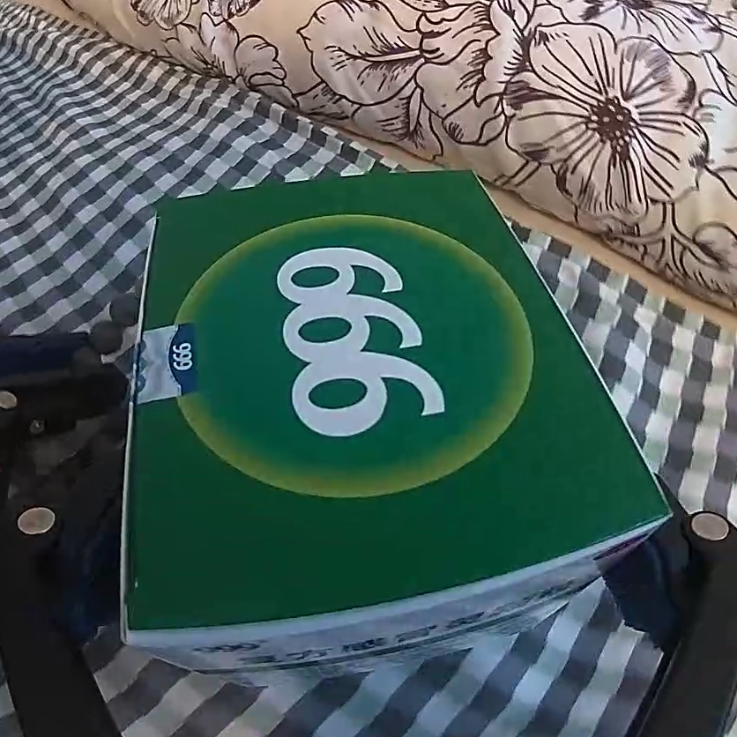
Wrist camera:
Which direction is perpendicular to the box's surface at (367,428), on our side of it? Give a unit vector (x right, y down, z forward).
x=0.00, y=-0.57, z=-0.82
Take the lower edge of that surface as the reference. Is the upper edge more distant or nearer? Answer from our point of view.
More distant.
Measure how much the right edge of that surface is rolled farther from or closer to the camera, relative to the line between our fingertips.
0°.
